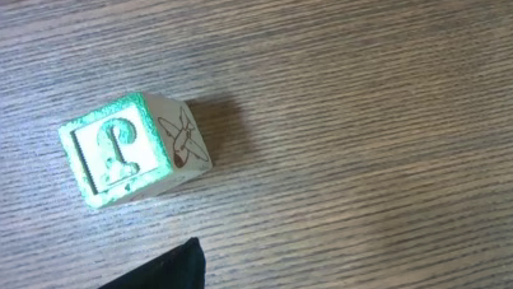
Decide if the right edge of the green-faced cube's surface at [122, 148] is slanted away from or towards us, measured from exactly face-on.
Towards

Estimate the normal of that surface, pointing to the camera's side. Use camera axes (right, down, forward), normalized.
(-0.37, -0.01, -0.93)

